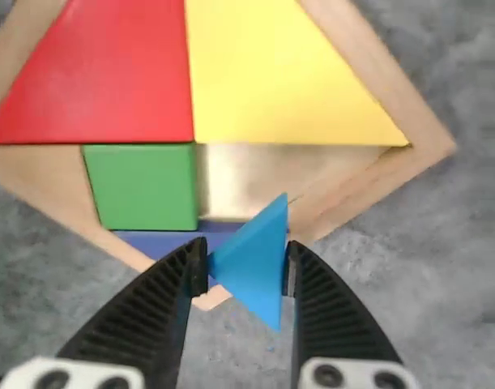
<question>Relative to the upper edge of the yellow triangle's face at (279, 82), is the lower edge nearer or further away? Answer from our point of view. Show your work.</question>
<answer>Normal (right, down, forward): (-0.01, 0.53, -0.85)
Result: Further away.</answer>
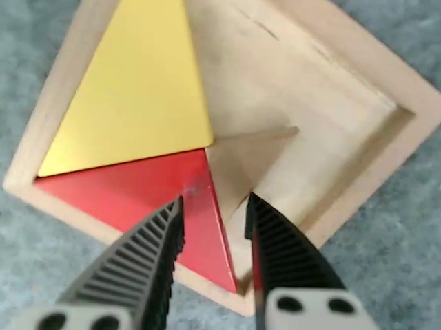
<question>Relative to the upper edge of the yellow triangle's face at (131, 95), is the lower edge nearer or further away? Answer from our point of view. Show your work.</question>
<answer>Normal (right, down, forward): (-0.03, 0.42, -0.91)
Result: Further away.</answer>
